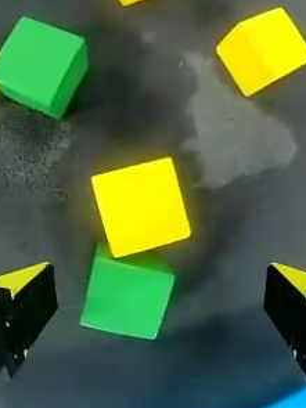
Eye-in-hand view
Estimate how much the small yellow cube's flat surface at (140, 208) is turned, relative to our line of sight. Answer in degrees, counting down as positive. 7
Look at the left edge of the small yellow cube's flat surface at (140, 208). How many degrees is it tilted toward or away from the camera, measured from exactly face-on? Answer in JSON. {"direction": "toward", "degrees": 6}
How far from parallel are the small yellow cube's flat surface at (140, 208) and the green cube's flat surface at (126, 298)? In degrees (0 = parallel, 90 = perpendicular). 3 degrees
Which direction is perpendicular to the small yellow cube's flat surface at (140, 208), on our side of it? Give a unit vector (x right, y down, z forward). x=0.14, y=0.10, z=-0.98
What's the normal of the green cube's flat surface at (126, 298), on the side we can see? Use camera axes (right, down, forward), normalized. x=0.12, y=0.07, z=-0.99
